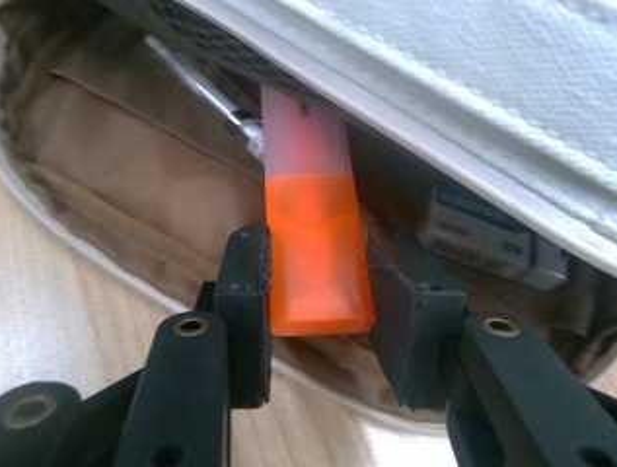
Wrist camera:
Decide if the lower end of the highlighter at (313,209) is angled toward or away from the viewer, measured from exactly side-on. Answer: Toward the viewer.
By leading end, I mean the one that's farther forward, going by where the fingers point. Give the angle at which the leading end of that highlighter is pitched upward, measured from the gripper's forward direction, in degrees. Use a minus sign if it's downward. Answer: 41
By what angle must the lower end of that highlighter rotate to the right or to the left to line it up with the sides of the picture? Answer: Turn it 5 deg to the left.
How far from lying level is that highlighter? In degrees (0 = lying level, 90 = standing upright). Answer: 10 deg.
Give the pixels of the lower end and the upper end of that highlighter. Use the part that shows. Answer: (325,334) and (301,81)
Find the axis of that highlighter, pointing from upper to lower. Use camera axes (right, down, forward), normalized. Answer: [0.07, 0.86, -0.51]
